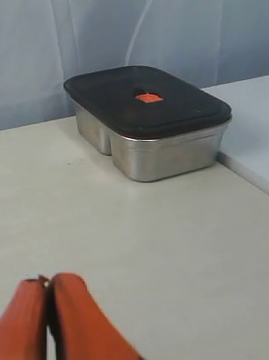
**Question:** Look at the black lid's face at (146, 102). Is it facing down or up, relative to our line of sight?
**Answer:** Up.

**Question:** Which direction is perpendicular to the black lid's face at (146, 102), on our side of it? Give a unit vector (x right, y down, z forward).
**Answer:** (0.00, -0.85, -0.52)

